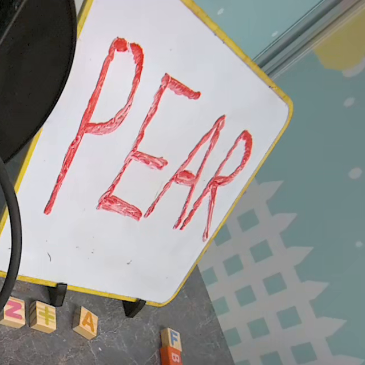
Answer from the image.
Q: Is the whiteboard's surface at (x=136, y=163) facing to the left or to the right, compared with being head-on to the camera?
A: right
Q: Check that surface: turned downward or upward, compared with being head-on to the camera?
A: down
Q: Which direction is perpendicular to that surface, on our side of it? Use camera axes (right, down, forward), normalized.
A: x=0.71, y=0.37, z=-0.60
